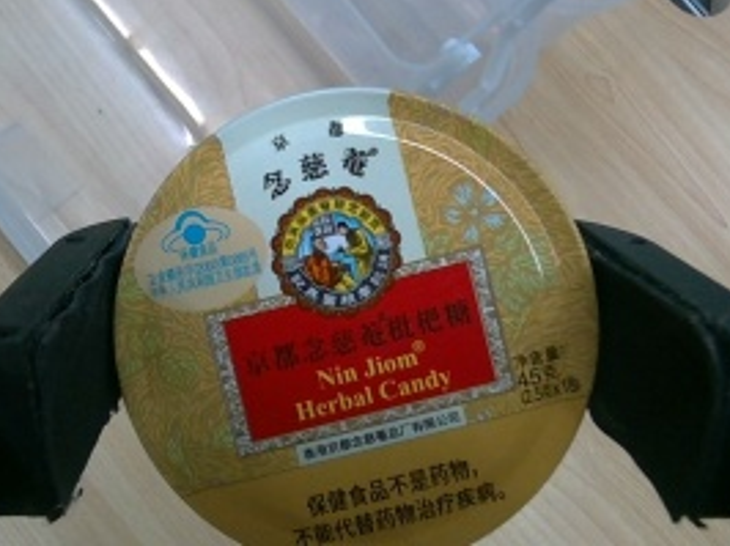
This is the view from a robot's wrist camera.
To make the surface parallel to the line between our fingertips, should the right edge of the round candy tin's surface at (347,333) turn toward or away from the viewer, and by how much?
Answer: Turn it toward the viewer by 1 degree.
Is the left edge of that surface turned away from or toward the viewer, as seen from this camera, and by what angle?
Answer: Toward the viewer by 6 degrees.
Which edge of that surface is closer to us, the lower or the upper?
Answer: The upper edge.
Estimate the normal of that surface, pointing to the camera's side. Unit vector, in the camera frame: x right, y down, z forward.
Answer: x=0.13, y=0.09, z=-0.99
